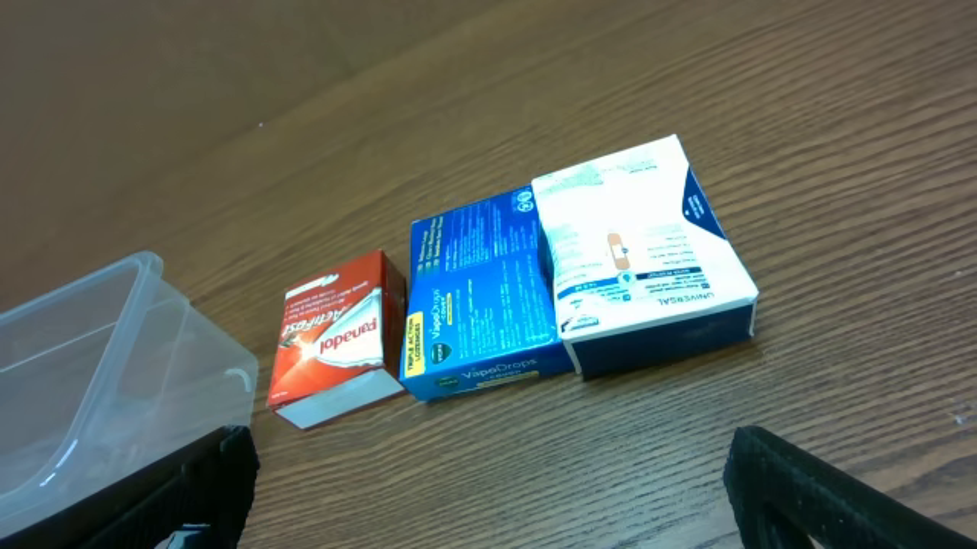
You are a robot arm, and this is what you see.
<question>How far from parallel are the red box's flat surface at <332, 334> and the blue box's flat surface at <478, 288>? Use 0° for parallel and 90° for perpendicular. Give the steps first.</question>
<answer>Normal (right, down, forward): [-0.37, -0.58, -0.73]
Other normal: [-0.35, -0.60, -0.72]
Result: 2°</answer>
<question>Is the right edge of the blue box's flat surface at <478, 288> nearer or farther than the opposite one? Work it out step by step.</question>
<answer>Normal (right, down, forward): [-0.35, -0.60, -0.72]
Result: nearer</answer>
